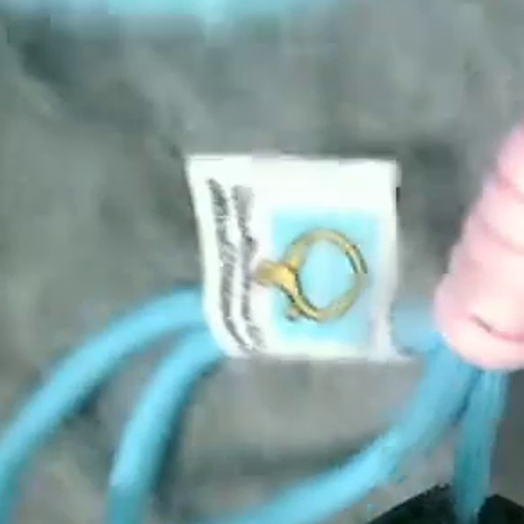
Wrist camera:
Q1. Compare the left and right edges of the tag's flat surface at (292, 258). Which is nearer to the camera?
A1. Right.

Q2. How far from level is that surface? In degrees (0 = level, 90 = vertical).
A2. 3 deg.

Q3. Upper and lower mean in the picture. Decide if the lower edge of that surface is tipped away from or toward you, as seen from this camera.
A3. Away.

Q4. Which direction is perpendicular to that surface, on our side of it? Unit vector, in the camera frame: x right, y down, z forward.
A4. [-0.27, 0.23, -0.93]

